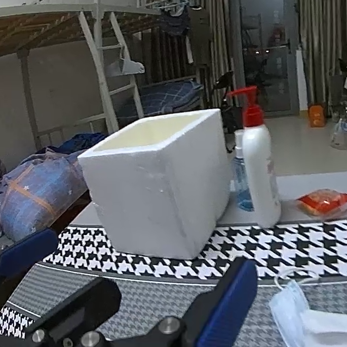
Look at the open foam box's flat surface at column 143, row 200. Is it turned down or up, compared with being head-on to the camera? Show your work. Normal (right, down, forward): [-0.50, 0.43, -0.75]
Result: down
